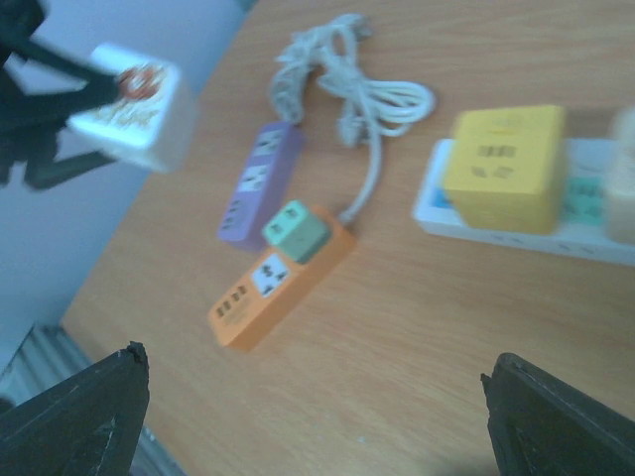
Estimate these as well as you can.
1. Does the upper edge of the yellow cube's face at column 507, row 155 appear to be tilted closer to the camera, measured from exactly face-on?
No.
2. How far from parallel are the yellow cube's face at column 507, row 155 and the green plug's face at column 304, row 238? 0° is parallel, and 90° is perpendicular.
89°.
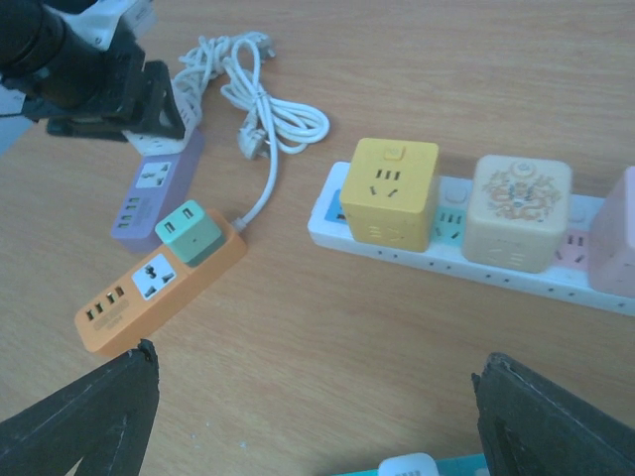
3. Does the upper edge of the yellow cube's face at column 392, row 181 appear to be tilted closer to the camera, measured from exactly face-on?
No.
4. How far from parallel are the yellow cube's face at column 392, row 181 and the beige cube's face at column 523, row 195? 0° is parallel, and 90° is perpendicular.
2°.
